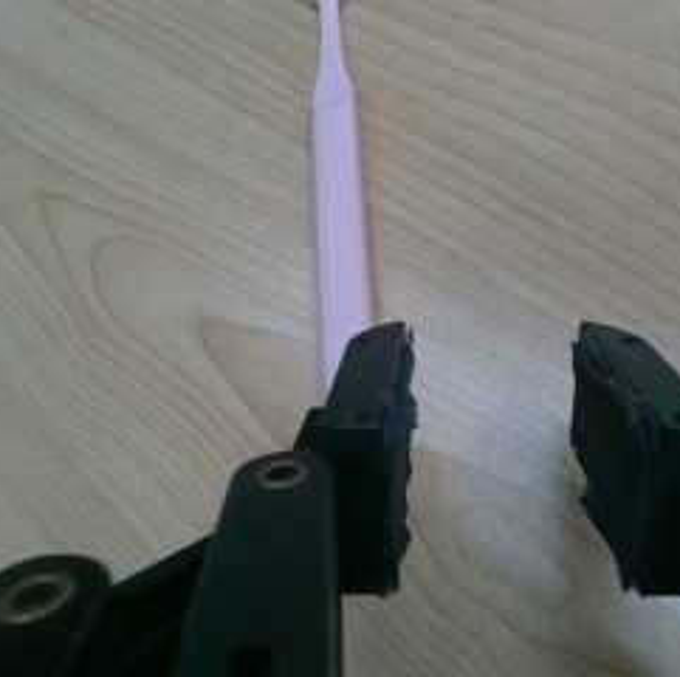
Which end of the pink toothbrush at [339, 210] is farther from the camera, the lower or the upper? The upper end
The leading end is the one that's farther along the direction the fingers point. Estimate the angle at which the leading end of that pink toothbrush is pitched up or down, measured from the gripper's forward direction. 45° up
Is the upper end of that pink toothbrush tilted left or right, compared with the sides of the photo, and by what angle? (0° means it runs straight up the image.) 2° left
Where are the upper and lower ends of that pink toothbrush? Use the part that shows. [332, 1] and [345, 395]
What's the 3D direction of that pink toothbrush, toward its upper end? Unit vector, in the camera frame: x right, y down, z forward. (-0.03, -0.88, 0.48)
